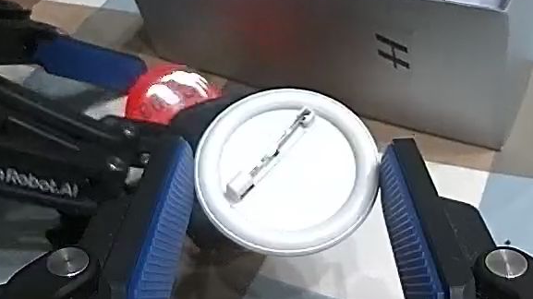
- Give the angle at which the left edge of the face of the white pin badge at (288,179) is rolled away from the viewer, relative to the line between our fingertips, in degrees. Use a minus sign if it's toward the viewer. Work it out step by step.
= Normal (right, down, forward): (-0.01, -0.38, -0.92)
Line between the fingertips: (1.00, 0.01, -0.04)
Result: -1
